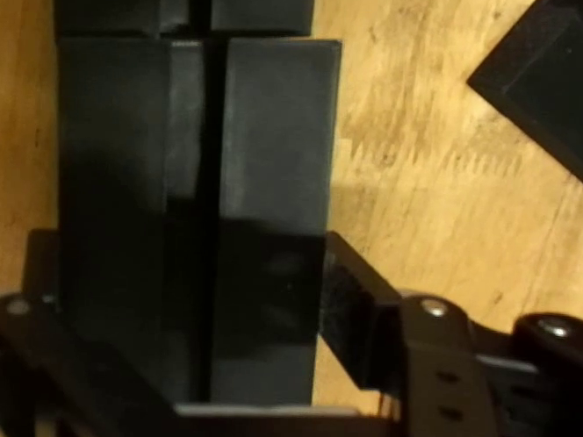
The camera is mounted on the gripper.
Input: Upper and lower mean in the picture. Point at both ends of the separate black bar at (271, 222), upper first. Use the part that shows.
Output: (286, 39) and (256, 409)
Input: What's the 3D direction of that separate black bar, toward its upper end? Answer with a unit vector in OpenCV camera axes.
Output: [0.09, -0.96, -0.26]
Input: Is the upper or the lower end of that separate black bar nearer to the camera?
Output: upper
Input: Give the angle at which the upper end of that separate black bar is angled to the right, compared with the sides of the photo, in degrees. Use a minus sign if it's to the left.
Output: 5
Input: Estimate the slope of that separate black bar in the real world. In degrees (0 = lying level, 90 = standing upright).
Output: 4°
